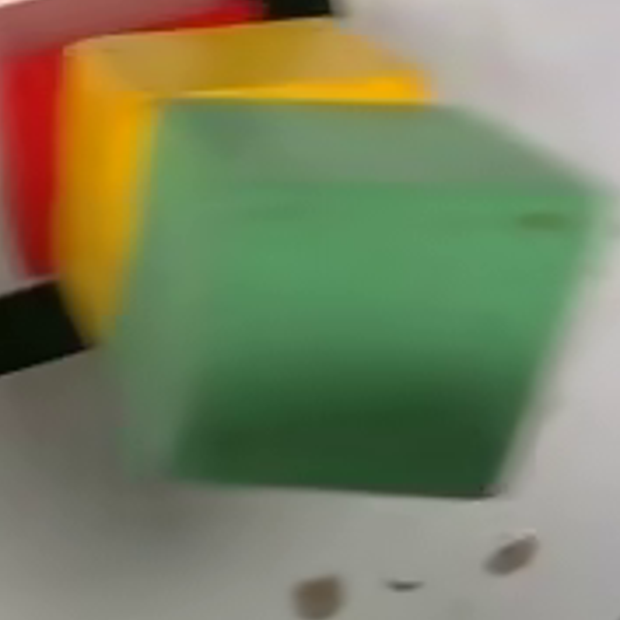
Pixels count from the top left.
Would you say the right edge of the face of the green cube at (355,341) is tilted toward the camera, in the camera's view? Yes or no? no
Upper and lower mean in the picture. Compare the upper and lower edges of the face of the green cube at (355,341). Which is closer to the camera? the upper edge
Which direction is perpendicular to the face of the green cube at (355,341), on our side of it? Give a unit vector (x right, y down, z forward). [0.24, 0.40, -0.88]
